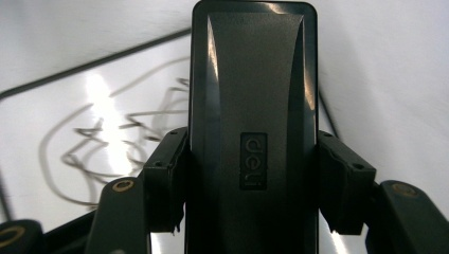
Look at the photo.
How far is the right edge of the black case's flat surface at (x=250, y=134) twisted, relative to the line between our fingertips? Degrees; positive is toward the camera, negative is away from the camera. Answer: 1
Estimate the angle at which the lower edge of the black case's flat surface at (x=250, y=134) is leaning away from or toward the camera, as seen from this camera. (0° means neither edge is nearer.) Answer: 0 deg
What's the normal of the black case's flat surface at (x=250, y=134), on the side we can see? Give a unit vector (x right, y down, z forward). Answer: (0.00, -0.04, -1.00)
